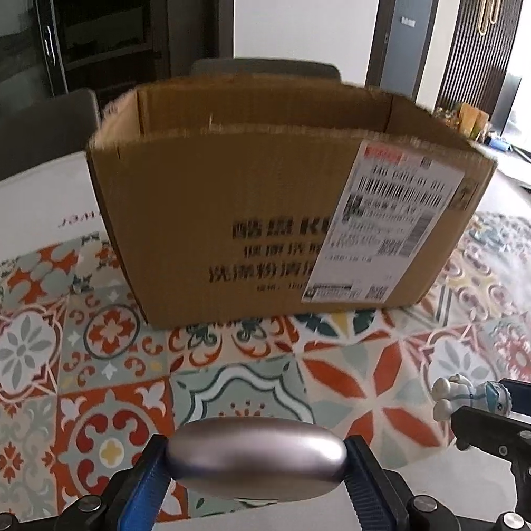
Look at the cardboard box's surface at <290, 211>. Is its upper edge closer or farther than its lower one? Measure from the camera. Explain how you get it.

Normal (right, down, forward): x=0.16, y=0.69, z=-0.70
Result: closer

